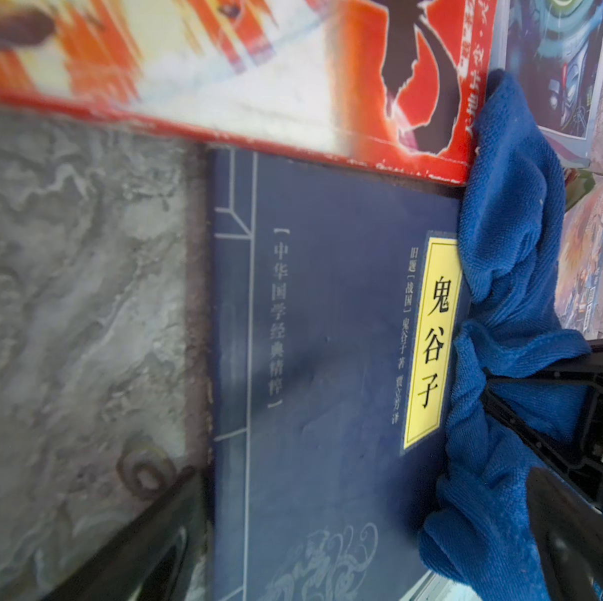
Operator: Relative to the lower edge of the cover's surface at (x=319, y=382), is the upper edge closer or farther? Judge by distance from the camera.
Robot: closer
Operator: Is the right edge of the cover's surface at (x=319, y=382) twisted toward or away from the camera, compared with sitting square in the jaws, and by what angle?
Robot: 44 degrees away
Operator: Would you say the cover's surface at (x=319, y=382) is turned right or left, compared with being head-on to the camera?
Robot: right
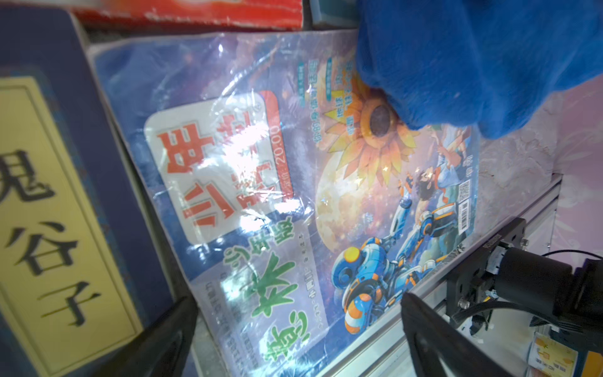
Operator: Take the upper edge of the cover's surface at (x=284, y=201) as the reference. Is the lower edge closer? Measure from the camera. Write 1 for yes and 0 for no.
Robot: 0
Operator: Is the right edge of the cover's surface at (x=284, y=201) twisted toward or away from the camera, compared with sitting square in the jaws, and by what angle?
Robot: 30 degrees away
